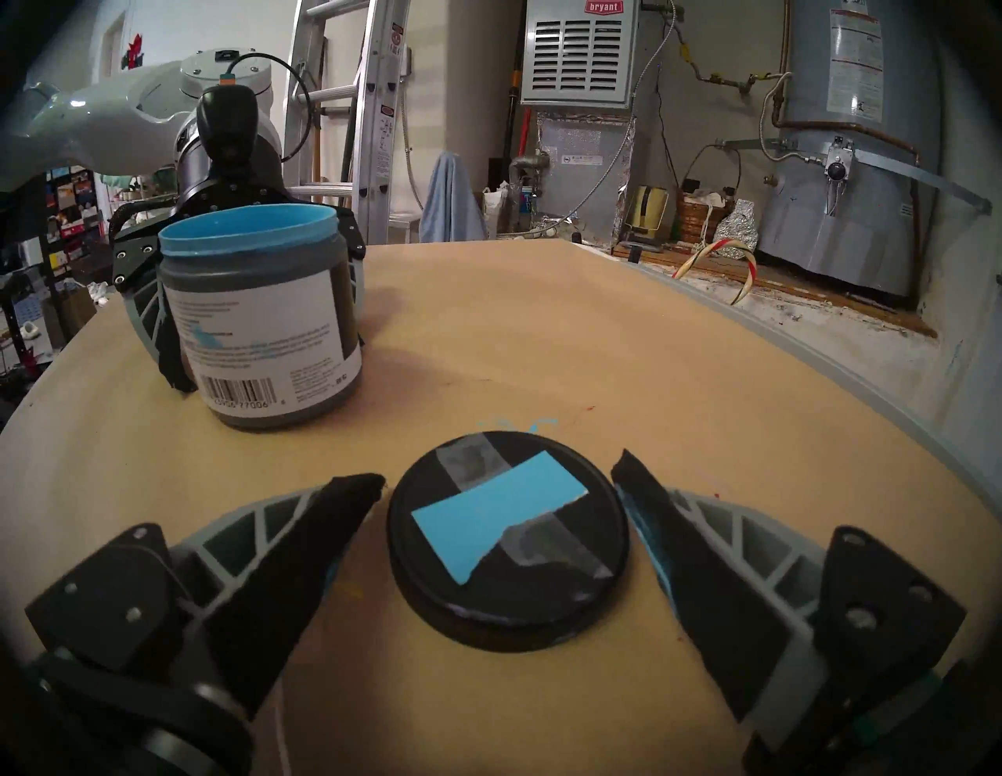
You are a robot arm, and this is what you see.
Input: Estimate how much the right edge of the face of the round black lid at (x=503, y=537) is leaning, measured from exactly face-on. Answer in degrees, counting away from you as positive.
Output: 4
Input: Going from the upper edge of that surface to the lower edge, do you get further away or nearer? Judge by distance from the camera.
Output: Nearer.
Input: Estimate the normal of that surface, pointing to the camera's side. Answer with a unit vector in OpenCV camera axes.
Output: [0.06, -0.82, -0.57]
